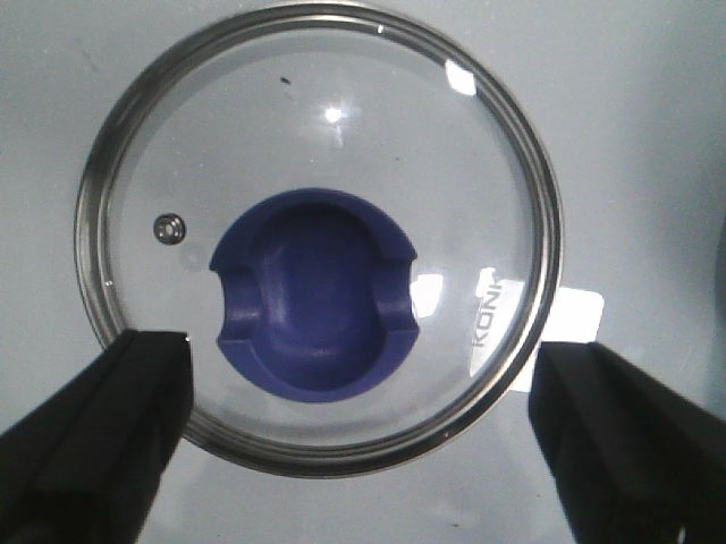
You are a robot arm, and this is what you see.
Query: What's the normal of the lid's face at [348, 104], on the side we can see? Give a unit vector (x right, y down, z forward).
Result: x=0.04, y=0.23, z=-0.97
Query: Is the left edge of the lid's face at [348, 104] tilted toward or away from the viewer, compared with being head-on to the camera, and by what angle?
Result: 1° toward
